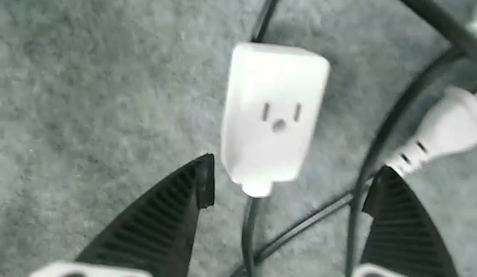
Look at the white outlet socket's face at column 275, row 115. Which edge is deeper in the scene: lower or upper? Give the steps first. Normal (right, down, forward): [0.13, 0.44, -0.89]
Result: the lower edge
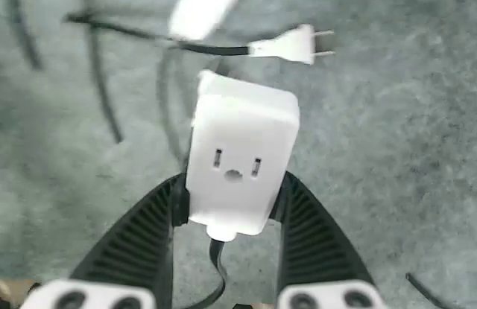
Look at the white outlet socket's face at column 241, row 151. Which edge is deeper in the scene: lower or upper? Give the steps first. Normal (right, down, forward): [-0.04, 0.52, -0.85]
Result: the lower edge
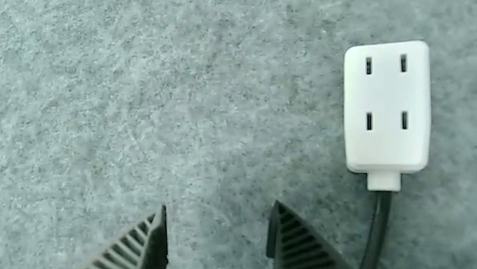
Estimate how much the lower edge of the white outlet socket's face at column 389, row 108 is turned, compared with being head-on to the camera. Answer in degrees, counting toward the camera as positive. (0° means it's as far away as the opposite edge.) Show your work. Normal (right, down, forward): [-0.25, -0.16, -0.95]
Result: 13
